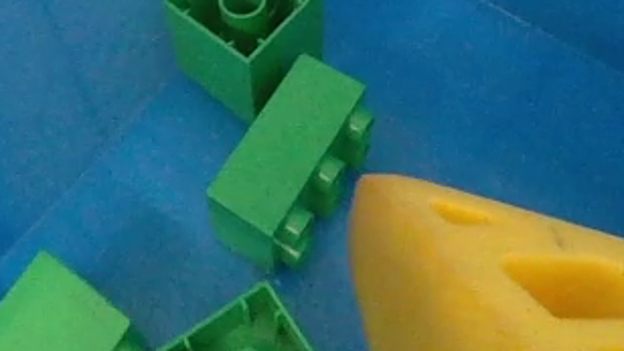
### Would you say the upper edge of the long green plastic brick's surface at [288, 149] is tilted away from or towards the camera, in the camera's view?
away from the camera

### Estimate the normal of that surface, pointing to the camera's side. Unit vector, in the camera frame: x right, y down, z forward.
x=0.05, y=-0.38, z=-0.93

